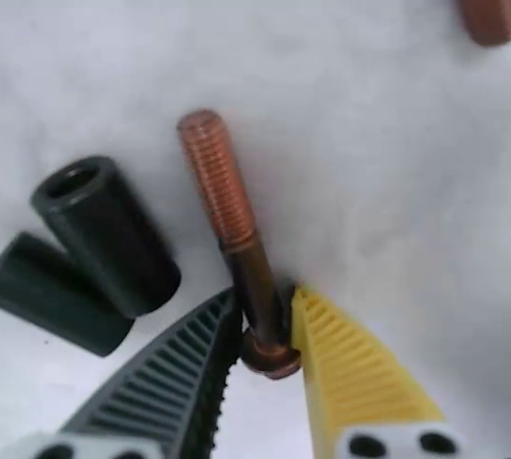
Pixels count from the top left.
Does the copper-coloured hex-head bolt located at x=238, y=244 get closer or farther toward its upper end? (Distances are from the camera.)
Closer.
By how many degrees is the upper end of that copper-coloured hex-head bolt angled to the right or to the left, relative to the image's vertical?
17 degrees left.
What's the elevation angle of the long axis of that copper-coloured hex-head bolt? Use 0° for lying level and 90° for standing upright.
5 degrees.
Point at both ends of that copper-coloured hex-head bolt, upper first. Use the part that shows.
x=197, y=110 and x=280, y=378
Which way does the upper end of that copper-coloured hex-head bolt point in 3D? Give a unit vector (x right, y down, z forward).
(-0.23, -0.82, -0.52)
